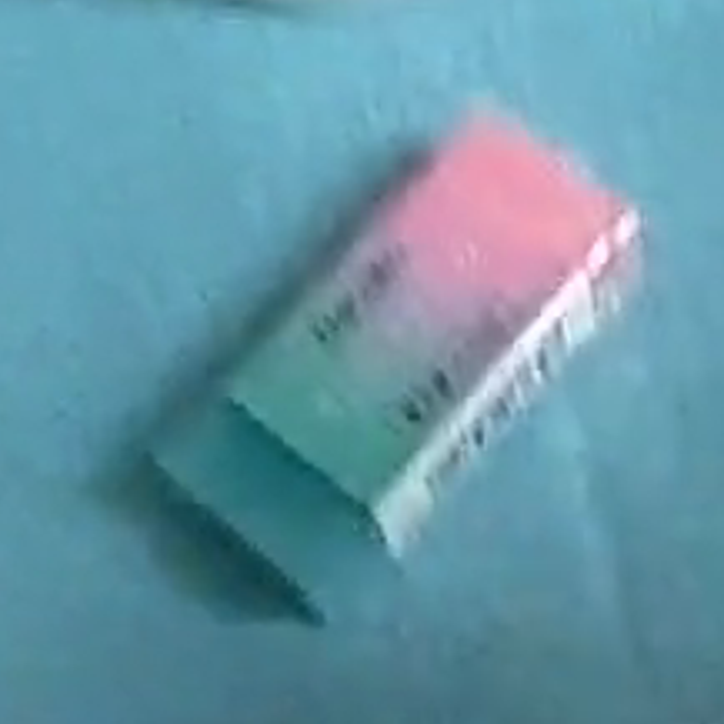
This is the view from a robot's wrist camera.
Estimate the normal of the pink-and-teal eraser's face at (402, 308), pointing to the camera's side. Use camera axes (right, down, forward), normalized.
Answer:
x=-0.12, y=-0.45, z=-0.88
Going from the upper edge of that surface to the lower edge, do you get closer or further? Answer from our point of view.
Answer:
closer
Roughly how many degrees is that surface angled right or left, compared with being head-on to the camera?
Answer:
left by 6 deg
